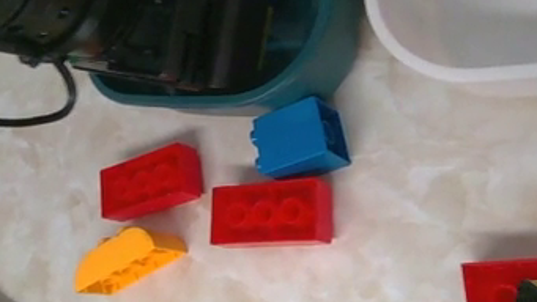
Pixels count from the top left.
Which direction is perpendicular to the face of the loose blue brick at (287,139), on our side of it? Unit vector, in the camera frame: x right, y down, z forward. [-0.50, -0.22, -0.84]
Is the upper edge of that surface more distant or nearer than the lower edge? More distant.
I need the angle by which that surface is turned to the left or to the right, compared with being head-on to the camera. To the left by 29 degrees.
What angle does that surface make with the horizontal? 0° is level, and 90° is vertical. 1 degree.
